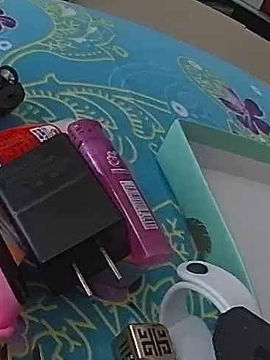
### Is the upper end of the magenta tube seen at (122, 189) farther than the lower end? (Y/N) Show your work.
Ends: upper (76, 118); lower (161, 264)
Axis, lower to upper (right, down, forward): (-0.47, -0.73, 0.49)
Result: Y

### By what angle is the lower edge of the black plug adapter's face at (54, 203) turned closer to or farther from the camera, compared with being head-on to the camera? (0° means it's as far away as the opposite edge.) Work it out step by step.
Normal (right, down, forward): (-0.07, -0.57, -0.82)
Result: 33° closer to the camera.

